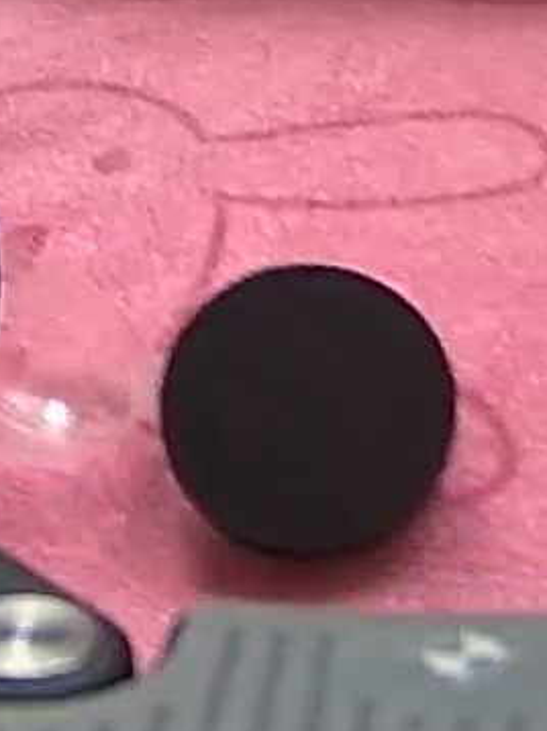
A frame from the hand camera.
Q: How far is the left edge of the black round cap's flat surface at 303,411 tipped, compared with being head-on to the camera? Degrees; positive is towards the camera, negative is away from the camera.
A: -4
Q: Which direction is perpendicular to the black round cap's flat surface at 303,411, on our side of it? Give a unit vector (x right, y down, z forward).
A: (-0.09, -0.02, -1.00)
